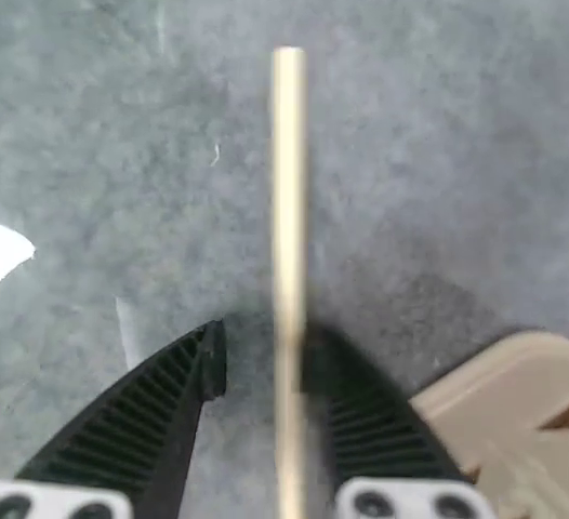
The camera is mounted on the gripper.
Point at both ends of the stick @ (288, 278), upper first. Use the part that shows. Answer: (287, 47) and (289, 518)
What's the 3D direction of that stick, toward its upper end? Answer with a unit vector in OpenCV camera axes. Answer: (-0.01, -0.99, -0.15)
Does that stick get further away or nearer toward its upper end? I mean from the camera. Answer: Nearer.
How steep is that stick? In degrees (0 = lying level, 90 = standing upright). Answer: 0°.
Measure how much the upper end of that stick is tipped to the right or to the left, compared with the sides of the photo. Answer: 0°.
